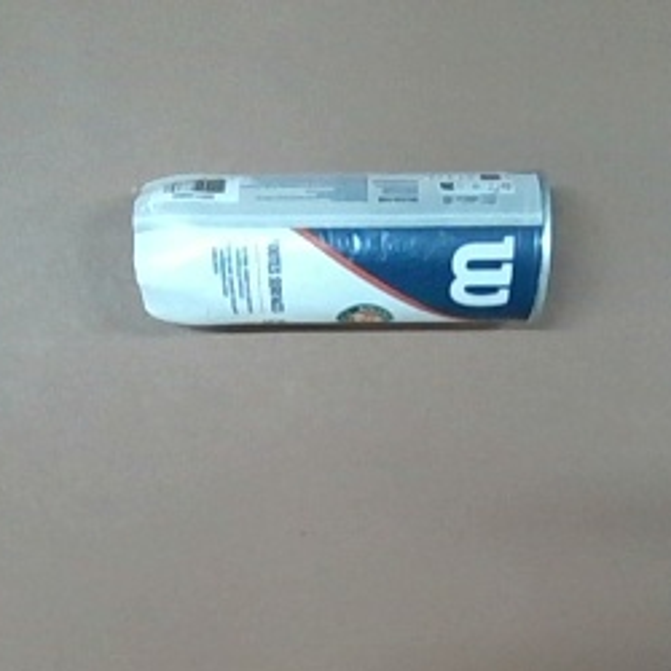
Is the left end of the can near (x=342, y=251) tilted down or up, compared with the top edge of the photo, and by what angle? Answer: 1 degree down
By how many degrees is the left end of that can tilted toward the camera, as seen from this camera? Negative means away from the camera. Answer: 0
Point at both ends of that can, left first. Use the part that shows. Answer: (x=134, y=256) and (x=550, y=246)
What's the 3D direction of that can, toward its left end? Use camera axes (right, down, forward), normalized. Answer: (-1.00, 0.03, 0.02)
